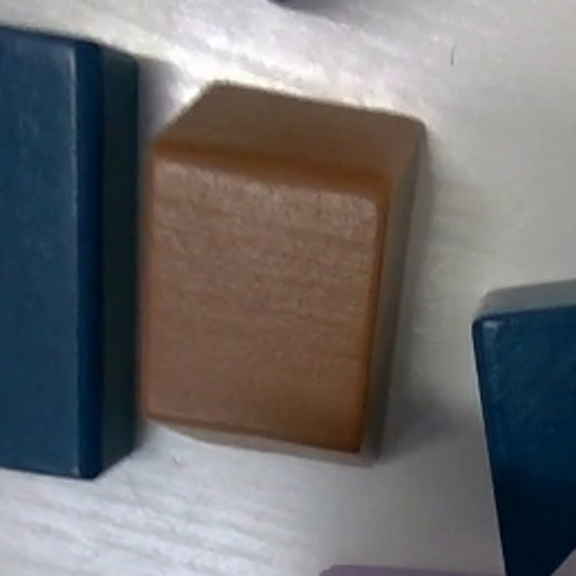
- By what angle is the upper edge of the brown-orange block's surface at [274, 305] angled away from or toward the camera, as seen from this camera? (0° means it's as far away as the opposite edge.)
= 7° toward
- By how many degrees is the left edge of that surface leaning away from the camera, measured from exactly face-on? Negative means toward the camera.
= 15
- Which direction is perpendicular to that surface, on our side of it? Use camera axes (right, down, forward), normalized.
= [-0.25, 0.10, -0.96]
